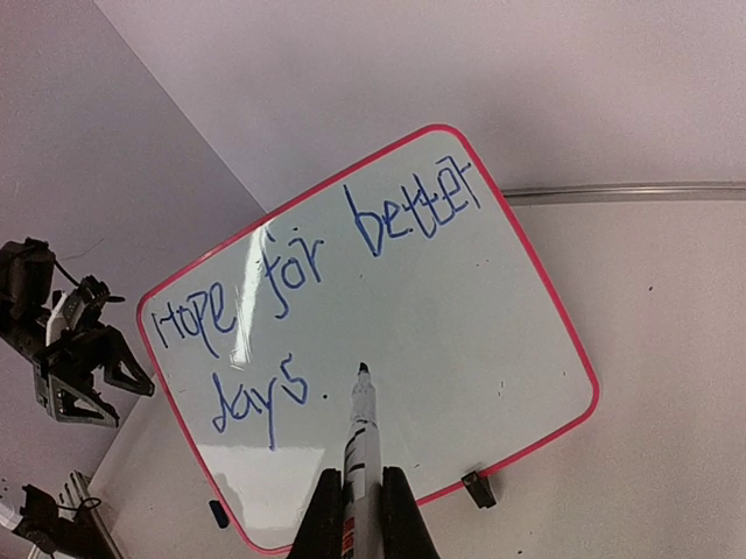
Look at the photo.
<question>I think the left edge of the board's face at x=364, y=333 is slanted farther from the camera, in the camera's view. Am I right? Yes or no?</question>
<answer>yes</answer>
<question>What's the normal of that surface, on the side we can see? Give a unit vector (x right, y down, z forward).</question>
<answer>x=-0.12, y=-0.09, z=-0.99</answer>
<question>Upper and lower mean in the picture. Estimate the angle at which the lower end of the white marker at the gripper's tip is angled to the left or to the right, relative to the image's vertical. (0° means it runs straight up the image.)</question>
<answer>2 degrees left</answer>
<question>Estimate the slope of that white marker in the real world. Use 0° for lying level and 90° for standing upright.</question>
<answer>25 degrees</answer>
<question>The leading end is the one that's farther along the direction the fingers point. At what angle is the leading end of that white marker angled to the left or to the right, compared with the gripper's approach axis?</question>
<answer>1 degree right</answer>
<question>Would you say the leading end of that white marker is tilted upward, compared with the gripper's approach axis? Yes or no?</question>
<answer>no</answer>
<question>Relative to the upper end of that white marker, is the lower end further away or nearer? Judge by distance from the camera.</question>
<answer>nearer</answer>
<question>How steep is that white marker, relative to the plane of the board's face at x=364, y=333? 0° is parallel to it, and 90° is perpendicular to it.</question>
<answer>68 degrees</answer>
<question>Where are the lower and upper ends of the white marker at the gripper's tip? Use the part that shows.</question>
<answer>x=360, y=558 and x=366, y=363</answer>
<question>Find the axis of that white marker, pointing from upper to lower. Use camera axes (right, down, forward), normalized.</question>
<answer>x=0.00, y=0.27, z=-0.96</answer>
